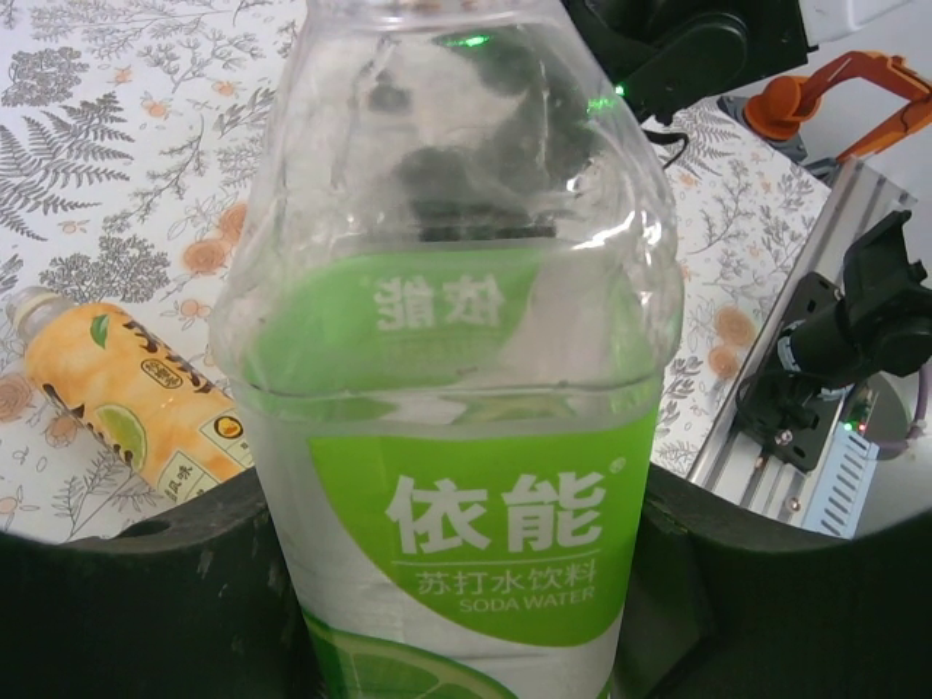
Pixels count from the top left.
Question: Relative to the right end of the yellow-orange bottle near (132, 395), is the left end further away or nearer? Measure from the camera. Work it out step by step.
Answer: Ends: left (16, 293); right (233, 483)
Axis, right to left (right, down, forward): (-0.78, -0.62, 0.10)
Result: Further away

